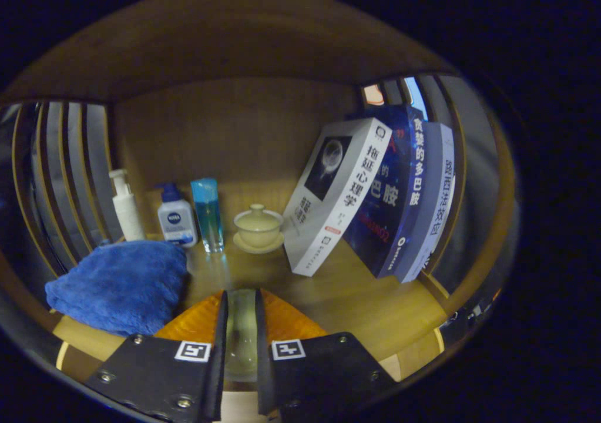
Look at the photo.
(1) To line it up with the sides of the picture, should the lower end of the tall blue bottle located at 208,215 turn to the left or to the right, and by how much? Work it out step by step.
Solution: Ends: lower 215,253; upper 203,178
Result: Turn it left by 9 deg
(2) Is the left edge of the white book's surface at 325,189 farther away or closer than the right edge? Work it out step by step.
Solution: Normal (right, down, forward): (-0.87, -0.32, -0.37)
Result: Farther away
